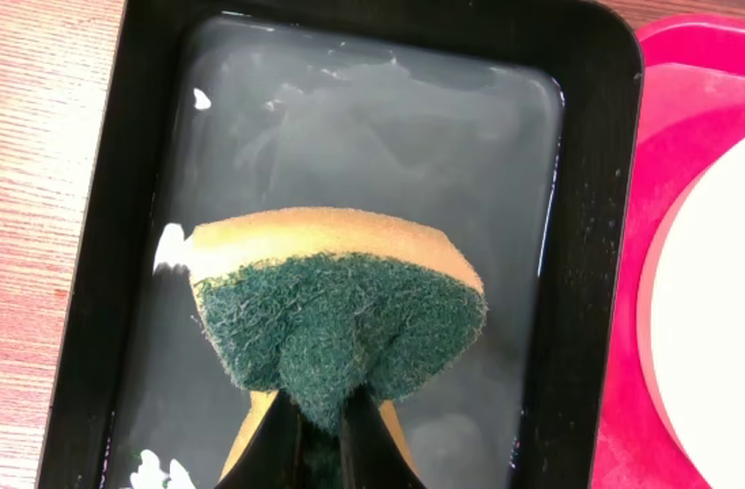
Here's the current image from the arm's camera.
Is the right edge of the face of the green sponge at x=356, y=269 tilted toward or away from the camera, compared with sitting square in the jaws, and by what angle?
6 deg away from the camera.
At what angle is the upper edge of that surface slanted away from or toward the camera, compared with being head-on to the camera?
28 deg toward the camera.
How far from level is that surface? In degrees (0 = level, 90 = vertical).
28 deg.
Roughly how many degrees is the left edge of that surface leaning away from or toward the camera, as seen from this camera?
10 deg toward the camera.
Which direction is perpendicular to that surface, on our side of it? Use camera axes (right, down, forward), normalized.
[0.19, 0.41, -0.89]
